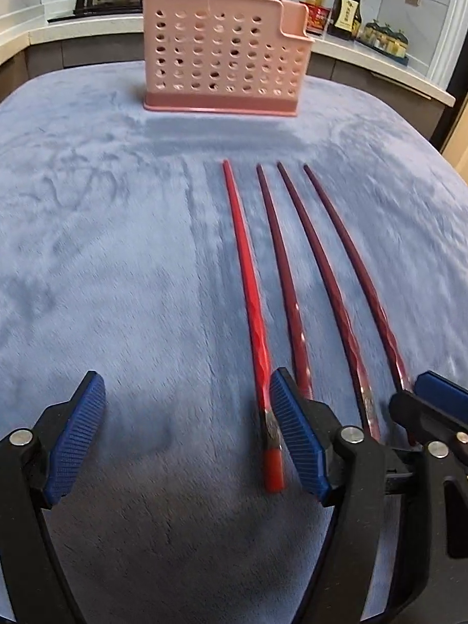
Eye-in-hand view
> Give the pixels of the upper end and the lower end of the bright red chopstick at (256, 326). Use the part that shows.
(225, 160) and (273, 492)
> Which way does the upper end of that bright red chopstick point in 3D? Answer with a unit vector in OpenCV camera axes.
x=-0.10, y=-0.86, z=0.50
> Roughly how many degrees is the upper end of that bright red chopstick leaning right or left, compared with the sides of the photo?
8° left.
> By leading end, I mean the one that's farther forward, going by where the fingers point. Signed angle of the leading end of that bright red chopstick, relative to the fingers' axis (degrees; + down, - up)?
-40
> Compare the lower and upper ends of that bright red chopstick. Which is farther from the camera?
The upper end.
